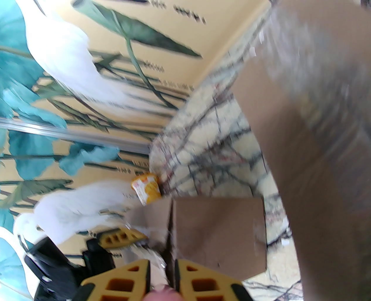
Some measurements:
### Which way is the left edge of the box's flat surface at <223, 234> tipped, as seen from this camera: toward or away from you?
toward

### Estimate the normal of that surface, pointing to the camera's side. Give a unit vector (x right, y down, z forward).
x=0.49, y=-0.39, z=-0.78

